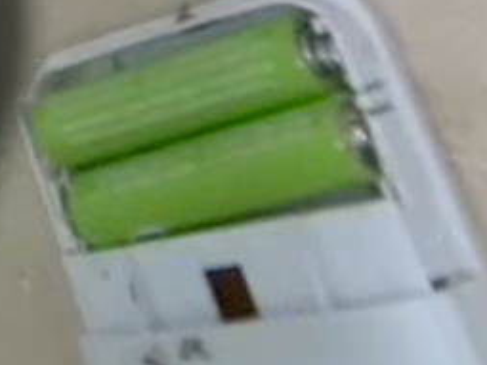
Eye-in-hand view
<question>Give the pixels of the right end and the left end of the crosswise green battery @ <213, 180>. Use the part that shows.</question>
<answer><369, 143> and <68, 214></answer>
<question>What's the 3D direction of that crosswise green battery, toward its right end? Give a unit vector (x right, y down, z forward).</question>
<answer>[0.79, -0.24, -0.56]</answer>
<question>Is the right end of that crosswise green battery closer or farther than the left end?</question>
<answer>closer</answer>
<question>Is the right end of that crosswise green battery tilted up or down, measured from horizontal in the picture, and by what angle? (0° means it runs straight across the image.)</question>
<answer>up by 13°</answer>
